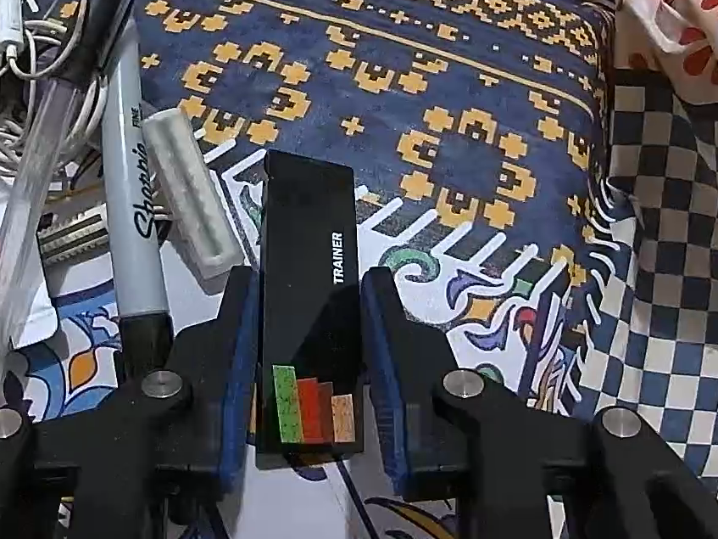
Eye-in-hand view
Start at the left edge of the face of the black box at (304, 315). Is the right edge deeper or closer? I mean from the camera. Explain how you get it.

Normal (right, down, forward): [0.34, -0.30, -0.89]
Result: Deeper

